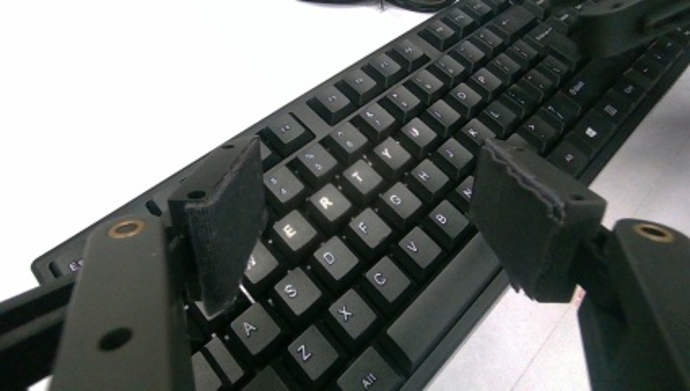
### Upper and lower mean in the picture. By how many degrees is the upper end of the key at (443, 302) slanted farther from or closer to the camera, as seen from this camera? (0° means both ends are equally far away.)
24° farther

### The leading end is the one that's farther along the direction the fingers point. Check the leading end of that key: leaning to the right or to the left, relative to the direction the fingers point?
right

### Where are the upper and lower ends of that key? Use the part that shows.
(492, 245) and (393, 359)

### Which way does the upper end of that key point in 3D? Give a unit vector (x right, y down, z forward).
(0.71, -0.58, 0.39)

